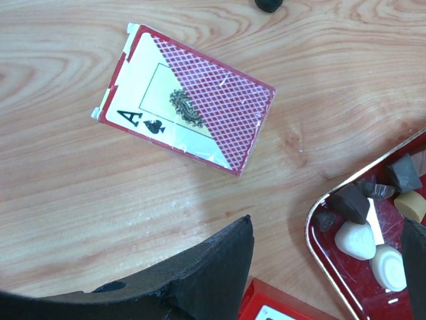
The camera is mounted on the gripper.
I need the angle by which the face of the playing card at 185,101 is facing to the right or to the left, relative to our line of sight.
8 degrees to the left.

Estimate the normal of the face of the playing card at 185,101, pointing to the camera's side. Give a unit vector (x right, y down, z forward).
[-0.08, -0.04, -1.00]

